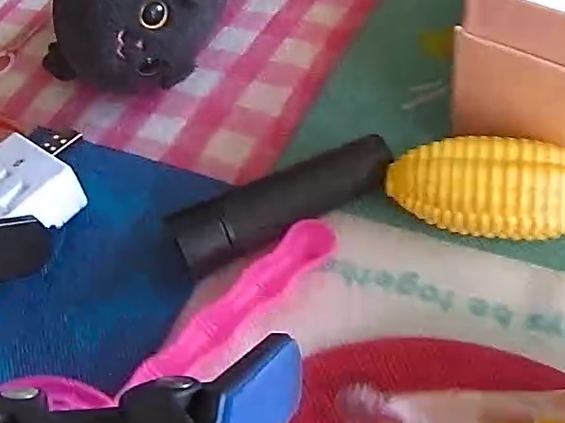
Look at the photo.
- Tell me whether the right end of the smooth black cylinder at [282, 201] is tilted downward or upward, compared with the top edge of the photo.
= upward
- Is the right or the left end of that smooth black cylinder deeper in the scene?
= the right end
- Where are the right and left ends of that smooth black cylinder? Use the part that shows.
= [391, 150] and [173, 253]
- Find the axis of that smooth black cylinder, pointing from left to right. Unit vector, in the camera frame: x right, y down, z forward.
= (0.88, -0.42, 0.22)
